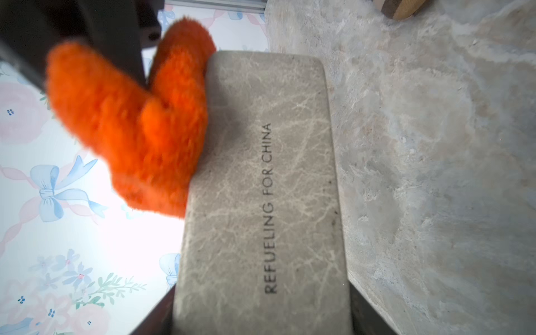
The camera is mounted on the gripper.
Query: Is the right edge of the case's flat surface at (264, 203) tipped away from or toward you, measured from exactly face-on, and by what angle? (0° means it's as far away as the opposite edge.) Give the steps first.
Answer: Normal (right, down, forward): (0.07, -0.40, -0.91)
Result: 3 degrees away
